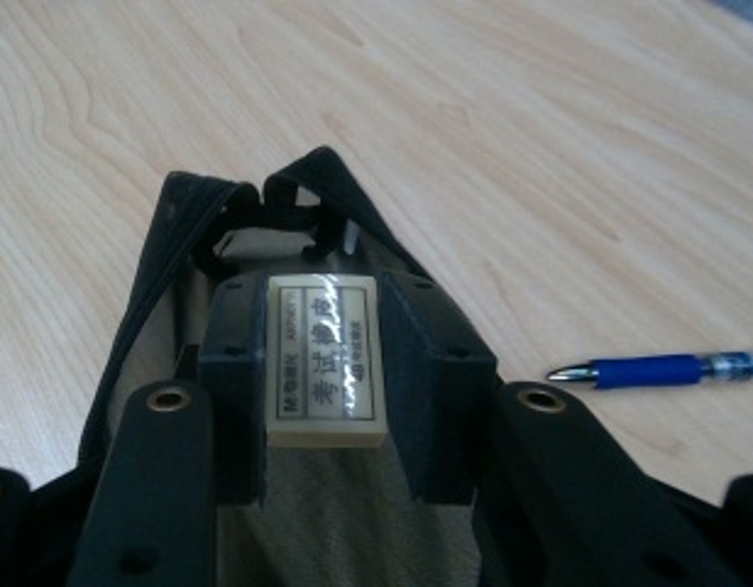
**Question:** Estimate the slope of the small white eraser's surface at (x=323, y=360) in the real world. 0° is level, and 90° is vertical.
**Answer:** 3°.

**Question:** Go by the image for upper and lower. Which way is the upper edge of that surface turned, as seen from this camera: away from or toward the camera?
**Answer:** Away.

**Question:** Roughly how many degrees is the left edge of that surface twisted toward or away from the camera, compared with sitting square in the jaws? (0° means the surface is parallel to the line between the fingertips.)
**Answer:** Toward by 1°.

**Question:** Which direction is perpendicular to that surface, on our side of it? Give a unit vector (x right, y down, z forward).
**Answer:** (0.19, -0.52, -0.83)

